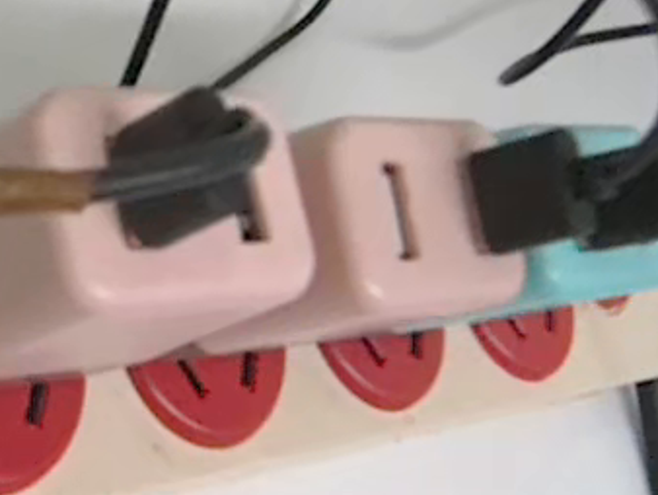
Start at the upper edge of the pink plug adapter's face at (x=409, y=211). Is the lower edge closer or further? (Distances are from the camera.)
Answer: Closer.
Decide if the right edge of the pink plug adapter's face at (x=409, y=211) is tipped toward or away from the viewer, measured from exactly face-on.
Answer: Away.
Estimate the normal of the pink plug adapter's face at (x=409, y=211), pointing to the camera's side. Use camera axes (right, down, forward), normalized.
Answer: x=0.68, y=-0.14, z=-0.72
